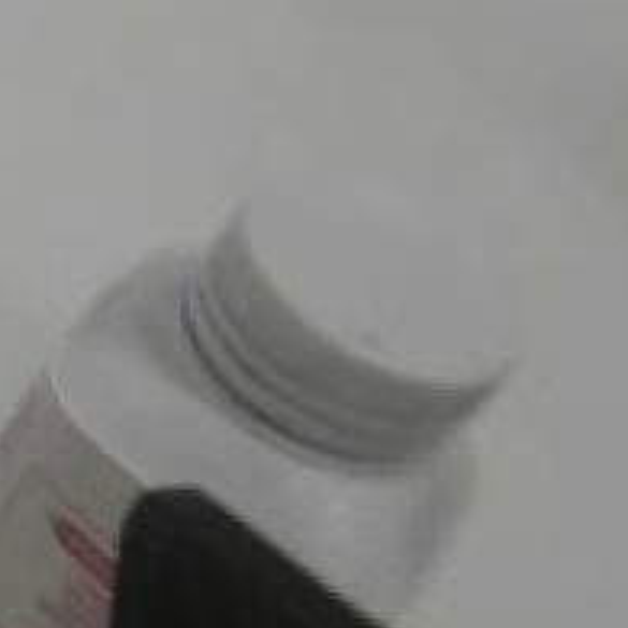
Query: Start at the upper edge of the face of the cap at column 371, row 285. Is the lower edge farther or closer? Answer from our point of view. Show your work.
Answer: Normal (right, down, forward): x=0.46, y=-0.64, z=-0.62
Result: Closer
